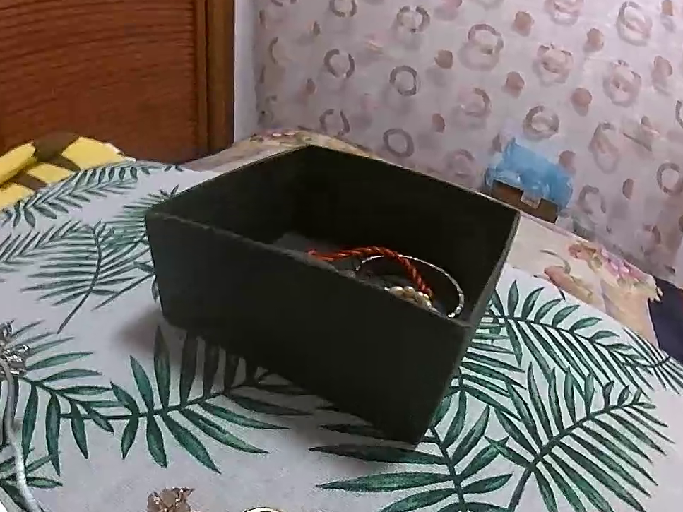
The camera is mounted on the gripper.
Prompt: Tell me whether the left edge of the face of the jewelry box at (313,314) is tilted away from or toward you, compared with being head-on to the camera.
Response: Away from me

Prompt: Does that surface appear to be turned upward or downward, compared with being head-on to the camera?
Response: Downward

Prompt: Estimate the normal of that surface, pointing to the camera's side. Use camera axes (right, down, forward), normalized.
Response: x=-0.46, y=0.39, z=-0.79

